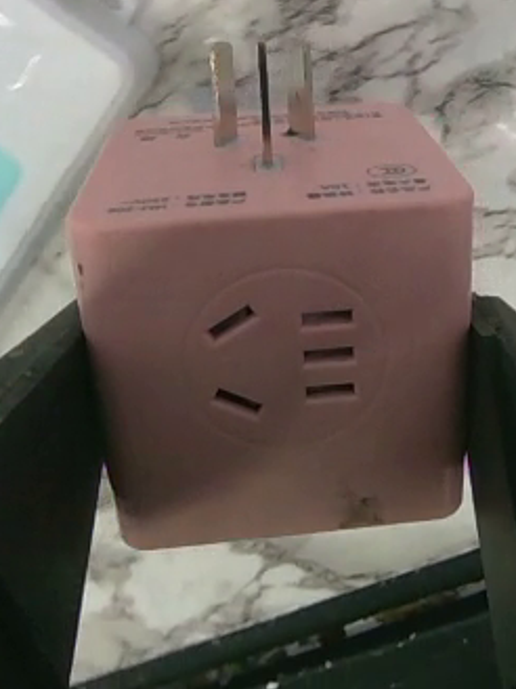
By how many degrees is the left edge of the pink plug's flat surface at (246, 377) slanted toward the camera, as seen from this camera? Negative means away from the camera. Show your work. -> Normal (right, down, forward): x=0.02, y=0.50, z=-0.86
Result: 0
